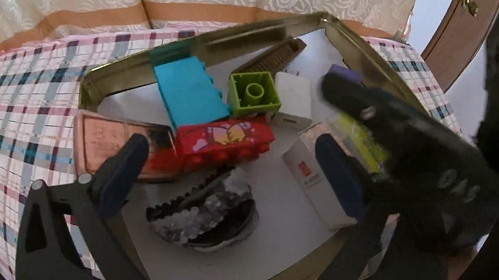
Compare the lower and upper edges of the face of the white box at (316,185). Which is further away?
the lower edge
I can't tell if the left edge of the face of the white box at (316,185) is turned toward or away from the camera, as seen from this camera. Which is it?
away from the camera
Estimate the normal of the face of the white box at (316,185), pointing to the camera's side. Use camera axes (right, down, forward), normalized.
x=-0.84, y=0.41, z=-0.35
